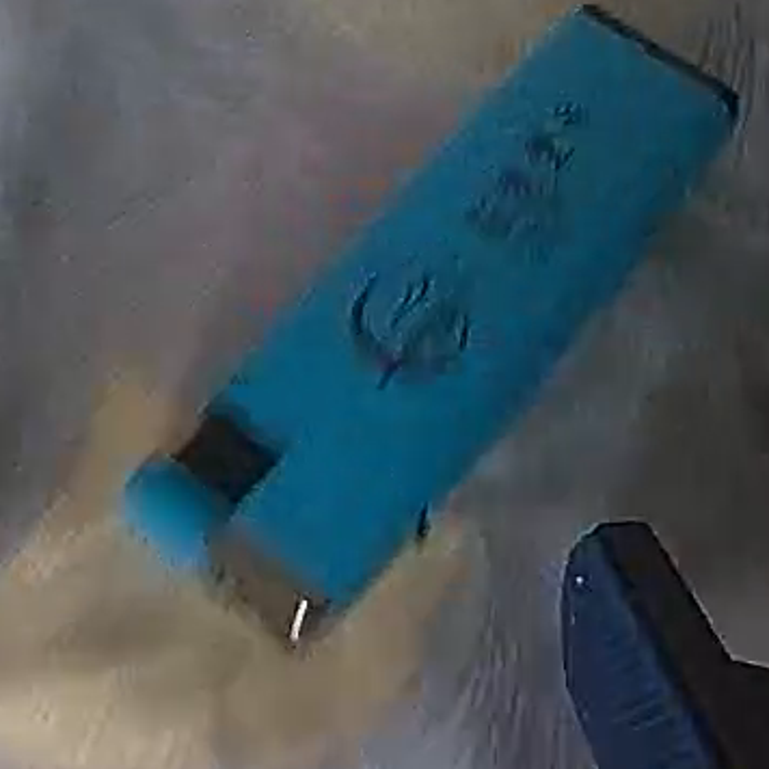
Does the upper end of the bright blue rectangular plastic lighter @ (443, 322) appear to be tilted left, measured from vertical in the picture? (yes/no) No.
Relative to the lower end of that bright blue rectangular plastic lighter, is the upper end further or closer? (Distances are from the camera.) Further.
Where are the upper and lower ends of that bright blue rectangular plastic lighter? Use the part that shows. (668, 39) and (208, 597)
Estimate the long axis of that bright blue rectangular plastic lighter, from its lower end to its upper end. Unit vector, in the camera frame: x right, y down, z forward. x=0.59, y=-0.71, z=0.38
